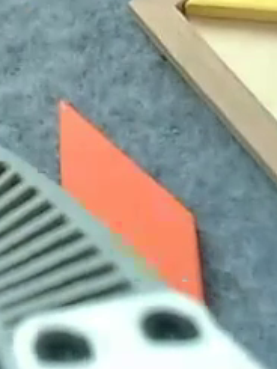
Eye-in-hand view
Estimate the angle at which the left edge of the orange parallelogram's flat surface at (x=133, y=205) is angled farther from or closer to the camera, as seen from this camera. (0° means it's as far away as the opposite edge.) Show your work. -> Normal (right, down, forward): (-0.07, -0.14, -0.99)
Result: Farther by 5°.
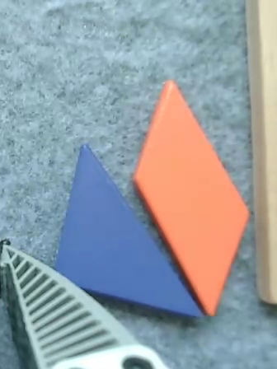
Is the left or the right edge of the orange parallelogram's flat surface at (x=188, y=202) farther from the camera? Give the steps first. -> Normal (right, down, forward): (0.17, -0.09, -0.98)
Result: Right.
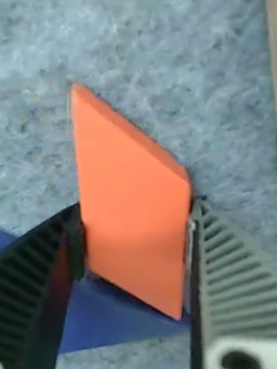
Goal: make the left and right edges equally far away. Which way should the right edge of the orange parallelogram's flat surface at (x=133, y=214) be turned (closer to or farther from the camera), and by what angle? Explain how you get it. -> Normal (right, down, forward): (-0.01, 0.56, -0.83)
Result: Turn it farther from the camera by 2°.
